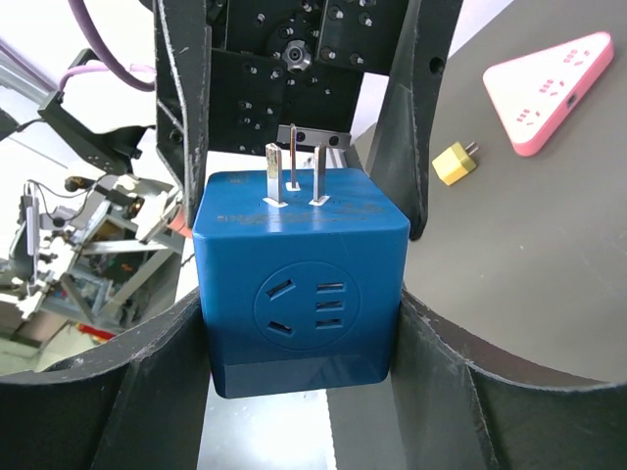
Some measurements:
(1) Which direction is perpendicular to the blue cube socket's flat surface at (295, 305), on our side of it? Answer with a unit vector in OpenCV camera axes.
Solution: (0.14, 0.42, -0.90)
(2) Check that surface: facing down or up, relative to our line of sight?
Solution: Down.
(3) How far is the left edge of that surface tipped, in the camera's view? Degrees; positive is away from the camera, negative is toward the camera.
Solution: -7
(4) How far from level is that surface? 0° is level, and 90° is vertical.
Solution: 79°.
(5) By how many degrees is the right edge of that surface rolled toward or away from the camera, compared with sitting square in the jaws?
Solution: Away by 7°.
